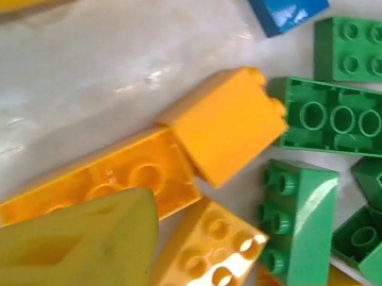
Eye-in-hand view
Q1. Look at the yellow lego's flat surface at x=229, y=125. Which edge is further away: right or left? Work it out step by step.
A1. Normal (right, down, forward): x=0.22, y=0.09, z=-0.97
Result: The right edge

